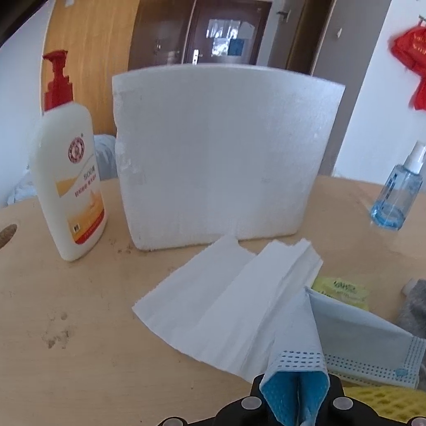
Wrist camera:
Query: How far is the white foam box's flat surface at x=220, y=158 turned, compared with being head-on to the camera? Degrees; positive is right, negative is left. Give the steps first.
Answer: Normal (right, down, forward): (0.12, 0.57, -0.82)
Result: 8
